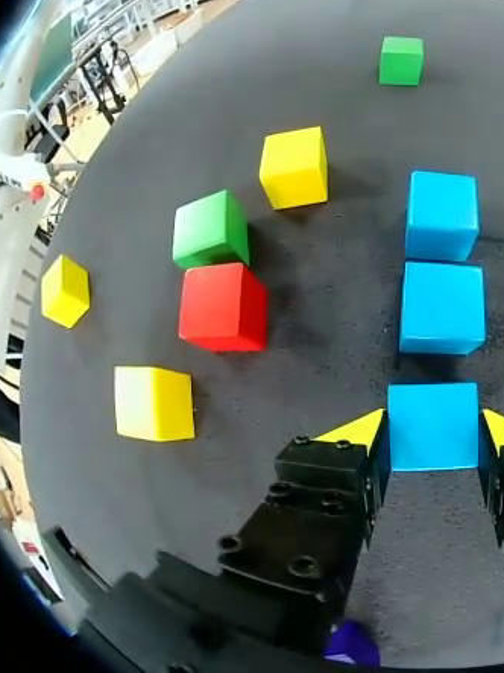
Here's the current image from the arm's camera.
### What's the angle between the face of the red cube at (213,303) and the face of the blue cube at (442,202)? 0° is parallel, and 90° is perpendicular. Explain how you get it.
Normal (right, down, forward): (-0.37, -0.20, -0.91)
Other normal: (-0.44, -0.18, -0.88)
Result: 5 degrees

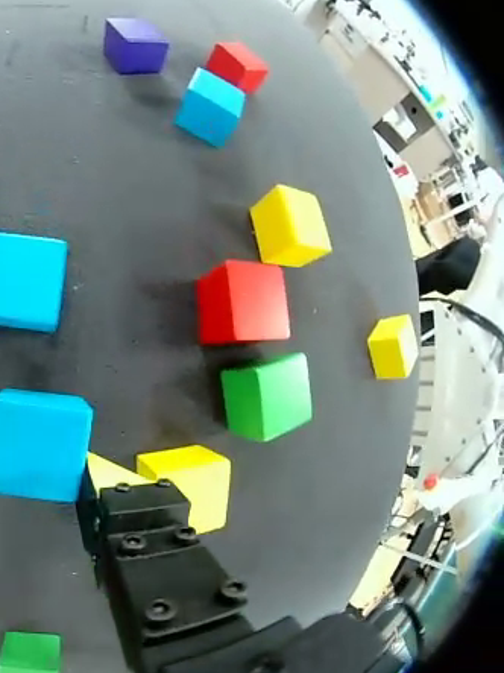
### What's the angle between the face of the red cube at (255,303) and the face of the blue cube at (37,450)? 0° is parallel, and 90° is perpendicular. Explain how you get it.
Normal (right, down, forward): (0.56, -0.11, -0.82)
Other normal: (0.58, 0.00, -0.81)
Result: 6 degrees

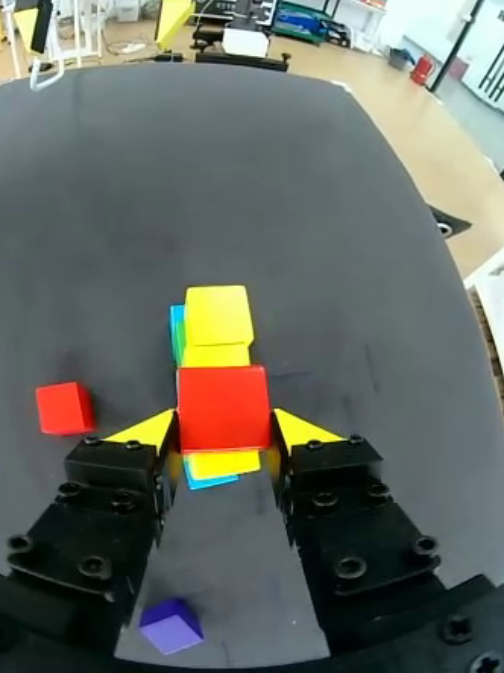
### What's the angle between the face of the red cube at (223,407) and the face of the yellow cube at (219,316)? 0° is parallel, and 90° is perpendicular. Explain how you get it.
Normal (right, down, forward): (0.12, -0.45, -0.89)
Other normal: (0.21, -0.33, -0.92)
Result: 9 degrees

